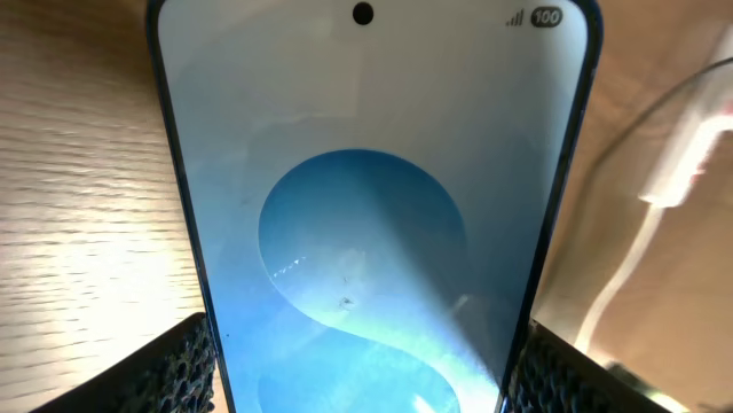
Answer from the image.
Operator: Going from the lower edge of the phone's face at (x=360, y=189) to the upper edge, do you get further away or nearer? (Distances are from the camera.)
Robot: Nearer
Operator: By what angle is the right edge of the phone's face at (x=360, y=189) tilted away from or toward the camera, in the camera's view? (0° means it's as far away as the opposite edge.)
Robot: 3 deg toward
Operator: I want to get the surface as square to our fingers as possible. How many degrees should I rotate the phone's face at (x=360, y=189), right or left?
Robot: Turn it 2 deg right
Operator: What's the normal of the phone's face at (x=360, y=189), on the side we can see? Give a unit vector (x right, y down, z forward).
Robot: x=-0.04, y=0.38, z=-0.92
